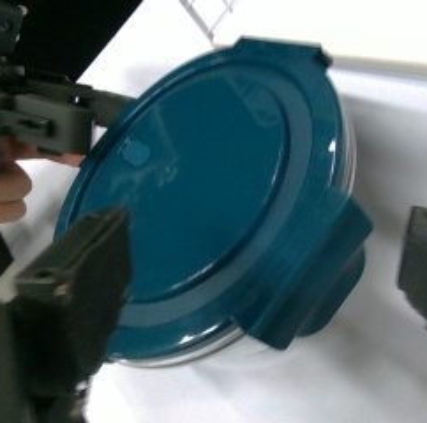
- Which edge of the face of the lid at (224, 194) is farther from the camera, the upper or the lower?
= Upper.
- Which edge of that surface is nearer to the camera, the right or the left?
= Right.
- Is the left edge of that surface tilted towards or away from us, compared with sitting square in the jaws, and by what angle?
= 33 deg away.
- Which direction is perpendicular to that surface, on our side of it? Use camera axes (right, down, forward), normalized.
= x=-0.56, y=-0.45, z=-0.69
